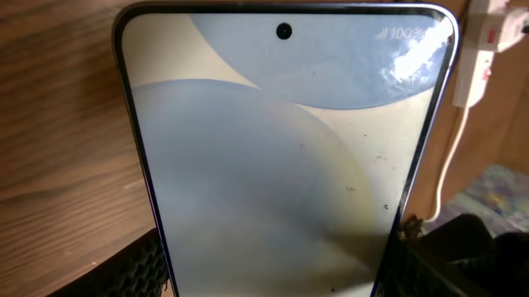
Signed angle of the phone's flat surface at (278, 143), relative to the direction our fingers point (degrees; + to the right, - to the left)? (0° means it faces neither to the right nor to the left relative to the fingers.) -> 0
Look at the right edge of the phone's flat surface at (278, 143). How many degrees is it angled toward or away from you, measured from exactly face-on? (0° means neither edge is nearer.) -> 3° away from me
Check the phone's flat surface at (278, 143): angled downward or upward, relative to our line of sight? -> downward
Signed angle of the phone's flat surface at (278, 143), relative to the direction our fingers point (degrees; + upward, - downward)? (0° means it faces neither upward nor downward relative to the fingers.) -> -1
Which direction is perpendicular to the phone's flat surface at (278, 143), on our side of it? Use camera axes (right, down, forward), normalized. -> x=0.00, y=0.45, z=-0.89
